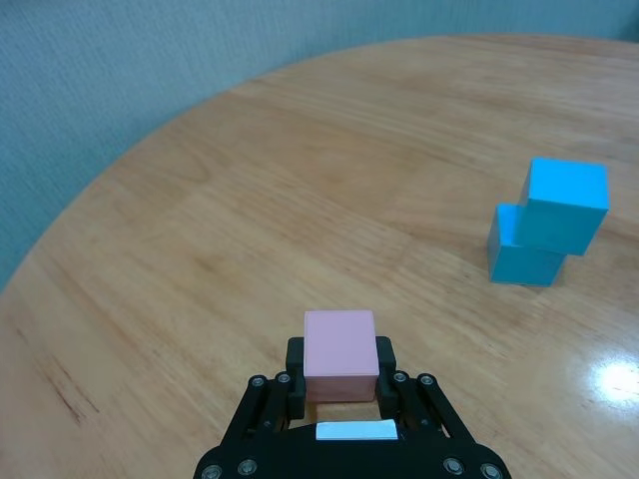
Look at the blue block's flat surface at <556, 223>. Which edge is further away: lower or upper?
The lower edge
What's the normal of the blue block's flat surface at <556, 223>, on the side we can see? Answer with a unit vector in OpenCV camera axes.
x=-0.36, y=0.70, z=-0.61
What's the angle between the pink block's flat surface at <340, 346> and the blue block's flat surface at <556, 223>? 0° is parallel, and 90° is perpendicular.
88°
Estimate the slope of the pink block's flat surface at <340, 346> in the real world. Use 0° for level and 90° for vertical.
8°
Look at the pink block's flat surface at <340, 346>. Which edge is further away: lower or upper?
The upper edge
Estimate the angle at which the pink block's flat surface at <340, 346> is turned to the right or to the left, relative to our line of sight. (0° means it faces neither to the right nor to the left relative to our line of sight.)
3° to the right
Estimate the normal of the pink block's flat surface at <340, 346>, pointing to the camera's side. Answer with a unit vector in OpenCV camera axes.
x=-0.01, y=-0.69, z=-0.73
